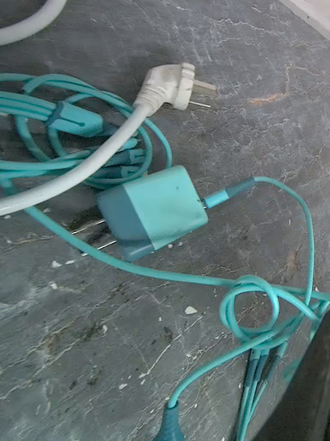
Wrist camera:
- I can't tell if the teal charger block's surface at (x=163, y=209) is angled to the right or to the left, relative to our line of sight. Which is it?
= Right.
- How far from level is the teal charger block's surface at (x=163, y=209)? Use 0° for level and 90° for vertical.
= 13°.
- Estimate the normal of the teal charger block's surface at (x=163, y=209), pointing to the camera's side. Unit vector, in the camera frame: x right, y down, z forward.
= x=0.35, y=-0.16, z=-0.92
